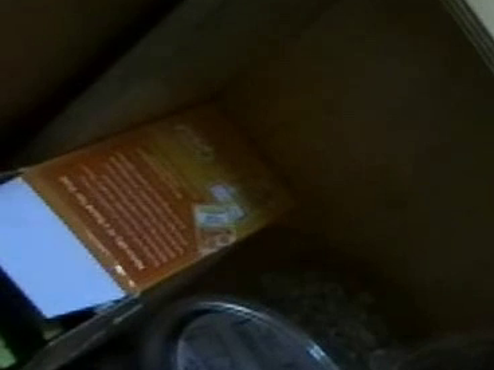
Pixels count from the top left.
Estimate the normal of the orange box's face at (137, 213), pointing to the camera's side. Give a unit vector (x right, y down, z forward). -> [0.52, -0.42, -0.74]
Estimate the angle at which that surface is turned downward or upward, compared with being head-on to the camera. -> up by 28°
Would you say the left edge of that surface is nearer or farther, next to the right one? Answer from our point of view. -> nearer
